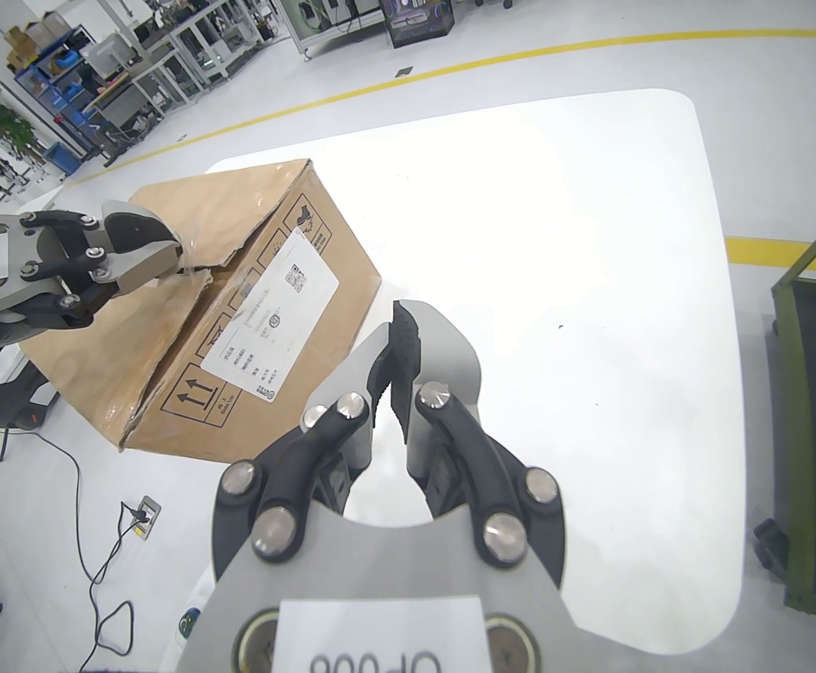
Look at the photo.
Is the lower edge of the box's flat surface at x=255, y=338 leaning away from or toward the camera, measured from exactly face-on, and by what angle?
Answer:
13 degrees away.
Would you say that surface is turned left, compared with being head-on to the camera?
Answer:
No.
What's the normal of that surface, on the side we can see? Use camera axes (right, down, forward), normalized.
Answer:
x=0.86, y=0.18, z=-0.47
